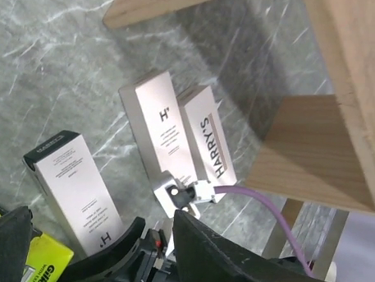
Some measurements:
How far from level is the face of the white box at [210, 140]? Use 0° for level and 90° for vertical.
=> 1°.
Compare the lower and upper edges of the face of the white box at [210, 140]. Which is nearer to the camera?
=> The upper edge.
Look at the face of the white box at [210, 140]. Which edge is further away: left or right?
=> The right edge.
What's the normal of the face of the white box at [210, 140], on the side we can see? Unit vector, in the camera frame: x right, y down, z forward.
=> x=0.74, y=0.09, z=-0.66
